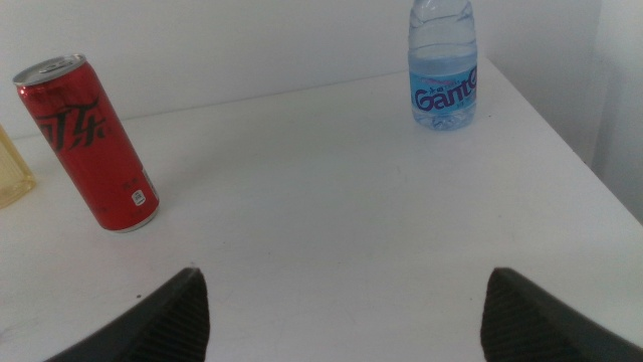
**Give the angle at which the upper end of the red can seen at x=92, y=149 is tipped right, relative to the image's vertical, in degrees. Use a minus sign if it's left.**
-28

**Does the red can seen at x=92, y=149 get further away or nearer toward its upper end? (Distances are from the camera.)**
Nearer

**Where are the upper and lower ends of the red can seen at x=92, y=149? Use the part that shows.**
x=46, y=61 and x=135, y=229

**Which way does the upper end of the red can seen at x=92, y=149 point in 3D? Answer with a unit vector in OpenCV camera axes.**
[-0.19, -0.82, -0.54]

